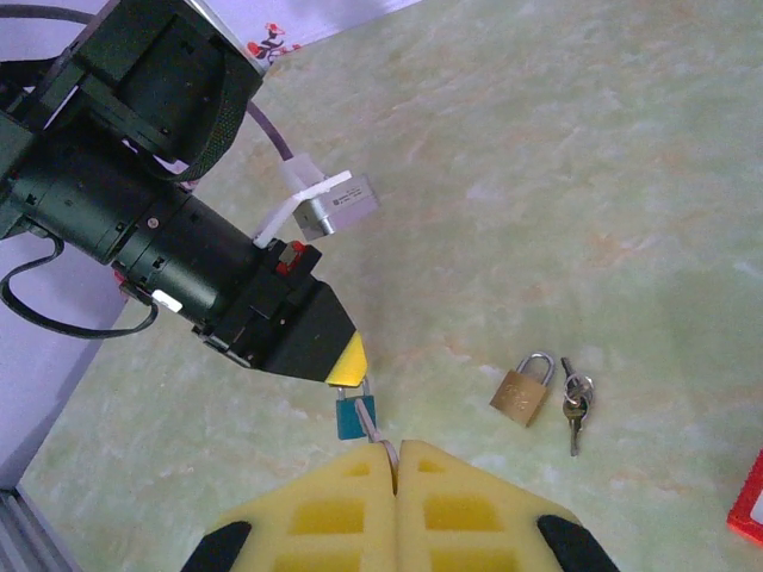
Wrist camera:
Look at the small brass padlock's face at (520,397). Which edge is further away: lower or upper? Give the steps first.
Normal (right, down, forward): (-0.55, -0.47, -0.69)
Result: The upper edge
